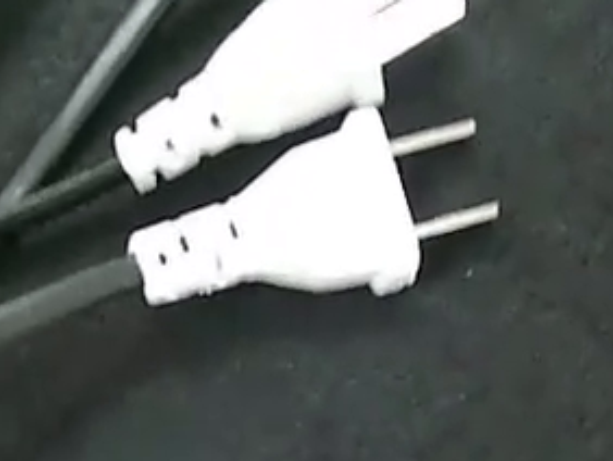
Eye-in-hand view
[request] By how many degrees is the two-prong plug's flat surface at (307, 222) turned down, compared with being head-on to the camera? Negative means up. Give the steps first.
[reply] Normal (right, down, forward): x=0.01, y=0.07, z=-1.00
Result: 3
